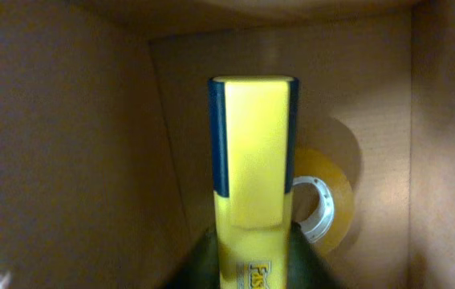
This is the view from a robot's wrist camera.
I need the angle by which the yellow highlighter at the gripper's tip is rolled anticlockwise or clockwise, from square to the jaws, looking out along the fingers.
0 deg
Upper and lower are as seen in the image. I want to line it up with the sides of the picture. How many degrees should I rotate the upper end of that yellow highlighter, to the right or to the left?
0 deg
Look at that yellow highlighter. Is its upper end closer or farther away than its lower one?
closer
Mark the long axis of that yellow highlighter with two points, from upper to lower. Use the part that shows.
(252,75) and (252,288)
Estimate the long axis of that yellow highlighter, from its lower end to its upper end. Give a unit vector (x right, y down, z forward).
(-0.03, -0.95, -0.31)
